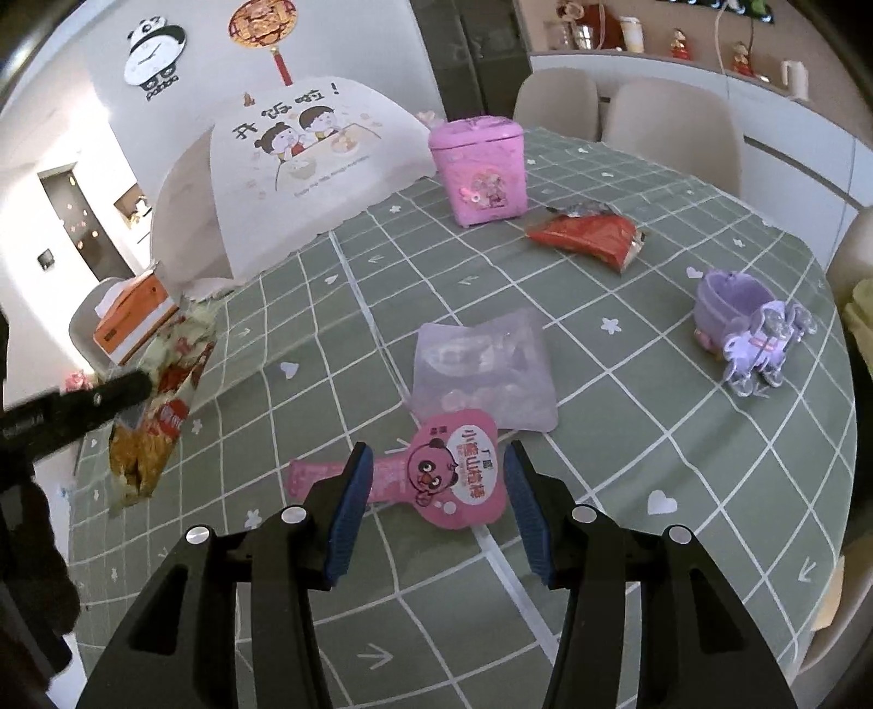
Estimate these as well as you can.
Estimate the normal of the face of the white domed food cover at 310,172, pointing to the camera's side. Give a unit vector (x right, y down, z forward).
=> (0.36, 0.05, -0.93)
